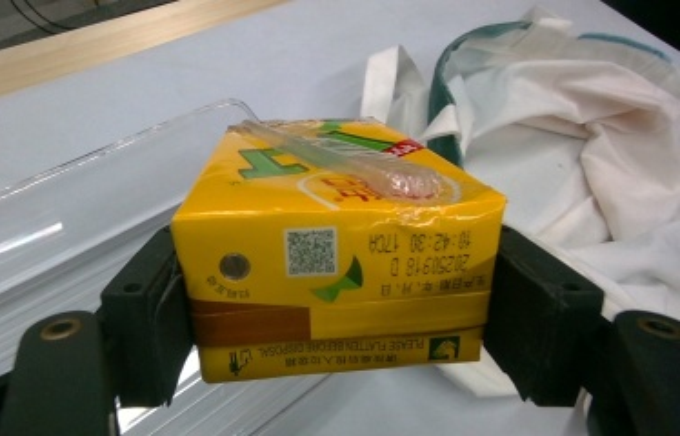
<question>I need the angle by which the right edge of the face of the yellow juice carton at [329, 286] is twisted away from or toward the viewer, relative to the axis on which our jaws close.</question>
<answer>2° away from the viewer</answer>
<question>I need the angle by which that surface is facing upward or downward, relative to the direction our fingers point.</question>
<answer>2° downward</answer>
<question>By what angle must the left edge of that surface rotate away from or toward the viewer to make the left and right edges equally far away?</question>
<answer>turn it 8° away from the viewer</answer>
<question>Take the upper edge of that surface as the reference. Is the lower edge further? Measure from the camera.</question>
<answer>yes</answer>
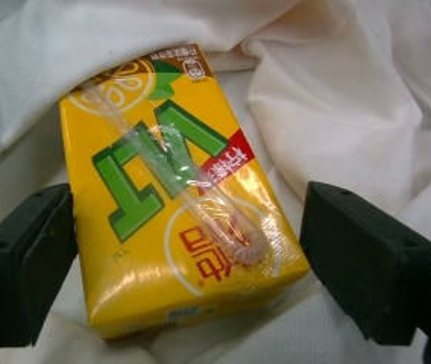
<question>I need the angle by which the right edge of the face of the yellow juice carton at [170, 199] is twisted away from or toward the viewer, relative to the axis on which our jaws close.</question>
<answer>0°</answer>
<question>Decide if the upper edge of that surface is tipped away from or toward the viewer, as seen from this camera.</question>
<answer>away from the viewer</answer>
